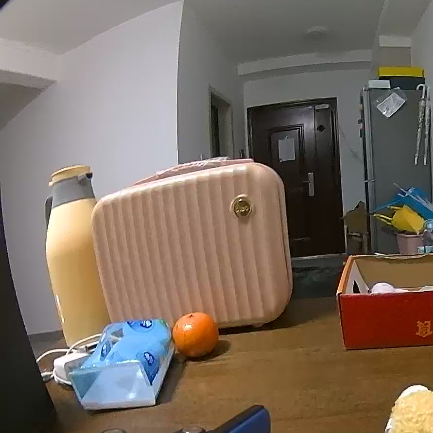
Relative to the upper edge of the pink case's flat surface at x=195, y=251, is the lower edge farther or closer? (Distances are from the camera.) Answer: farther
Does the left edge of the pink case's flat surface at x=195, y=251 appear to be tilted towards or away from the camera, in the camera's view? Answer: away
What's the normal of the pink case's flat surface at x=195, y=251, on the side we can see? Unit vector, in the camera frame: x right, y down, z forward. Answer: x=-0.27, y=0.07, z=-0.96
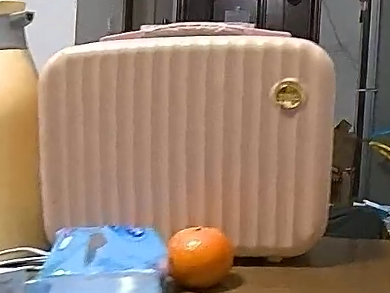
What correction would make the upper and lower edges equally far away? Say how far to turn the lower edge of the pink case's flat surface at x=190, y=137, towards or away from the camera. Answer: turn it towards the camera by 4°
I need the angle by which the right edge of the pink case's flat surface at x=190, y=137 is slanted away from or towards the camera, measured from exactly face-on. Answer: towards by 7°
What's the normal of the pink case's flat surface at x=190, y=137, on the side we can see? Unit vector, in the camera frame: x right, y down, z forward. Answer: x=-0.12, y=0.09, z=-0.99
